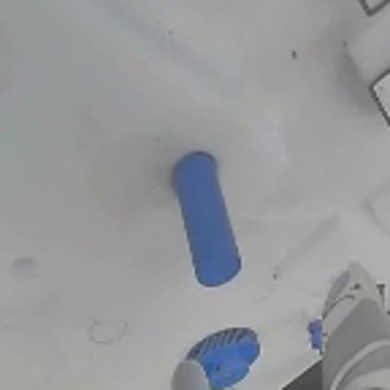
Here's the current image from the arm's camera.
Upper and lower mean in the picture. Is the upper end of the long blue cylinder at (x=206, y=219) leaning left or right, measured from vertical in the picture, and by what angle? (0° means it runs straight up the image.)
13° left
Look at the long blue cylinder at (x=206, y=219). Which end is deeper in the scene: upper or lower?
the upper end
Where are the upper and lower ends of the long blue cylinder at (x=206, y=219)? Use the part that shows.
(x=190, y=154) and (x=222, y=284)
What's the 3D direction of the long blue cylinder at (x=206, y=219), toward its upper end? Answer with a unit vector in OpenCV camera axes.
(-0.22, -0.74, 0.63)
